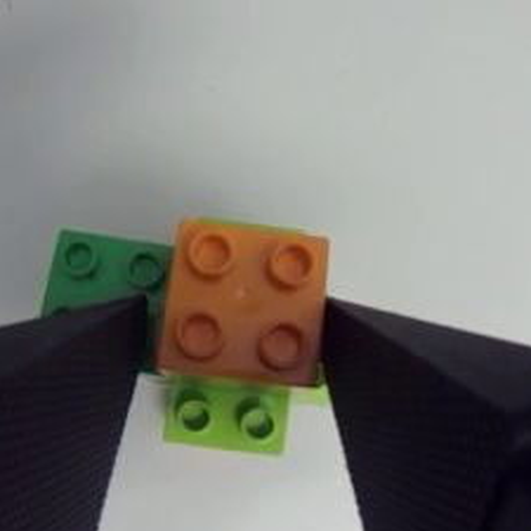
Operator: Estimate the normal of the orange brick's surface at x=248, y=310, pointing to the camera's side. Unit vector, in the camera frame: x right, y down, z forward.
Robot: x=0.06, y=-0.29, z=-0.96
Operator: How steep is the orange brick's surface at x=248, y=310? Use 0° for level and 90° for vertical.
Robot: 3 deg.
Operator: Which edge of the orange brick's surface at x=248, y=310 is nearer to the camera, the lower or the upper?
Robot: Lower.
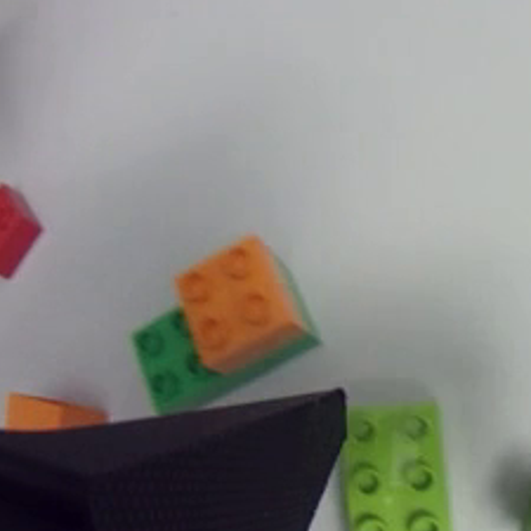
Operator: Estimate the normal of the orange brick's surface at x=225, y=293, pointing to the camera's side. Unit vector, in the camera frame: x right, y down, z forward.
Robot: x=-0.33, y=-0.31, z=-0.89
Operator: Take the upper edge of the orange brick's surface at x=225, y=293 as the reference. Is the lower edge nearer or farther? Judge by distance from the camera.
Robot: Nearer.
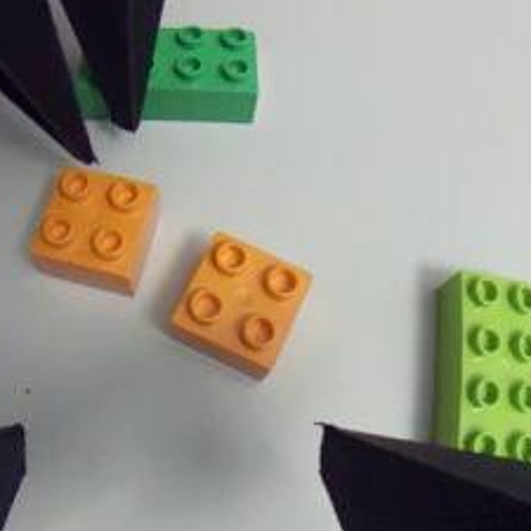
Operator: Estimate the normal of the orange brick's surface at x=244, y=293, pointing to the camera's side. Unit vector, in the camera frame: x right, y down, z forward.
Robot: x=0.13, y=-0.36, z=-0.93
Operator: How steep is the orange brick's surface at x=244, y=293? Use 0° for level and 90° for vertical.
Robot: 1 deg.
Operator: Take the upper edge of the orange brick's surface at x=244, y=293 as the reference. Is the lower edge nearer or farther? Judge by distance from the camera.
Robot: Nearer.
